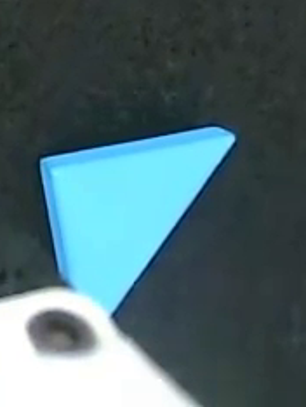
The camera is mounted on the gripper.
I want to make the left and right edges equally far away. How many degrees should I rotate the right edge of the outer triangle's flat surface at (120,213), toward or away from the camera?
turn it 21 degrees toward the camera

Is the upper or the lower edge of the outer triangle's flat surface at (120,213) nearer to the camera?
upper

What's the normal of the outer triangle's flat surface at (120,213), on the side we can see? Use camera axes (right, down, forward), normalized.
(0.37, 0.26, -0.89)

